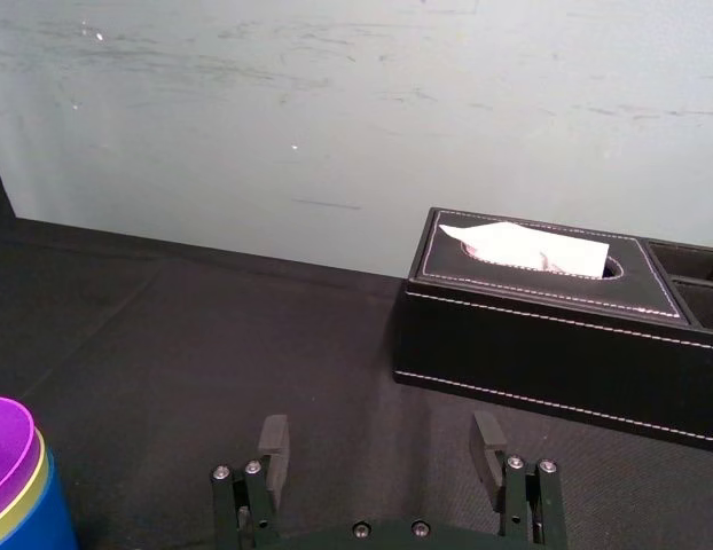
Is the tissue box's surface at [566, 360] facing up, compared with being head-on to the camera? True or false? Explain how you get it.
Normal (right, down, forward): [-0.26, 0.52, -0.81]
Result: false
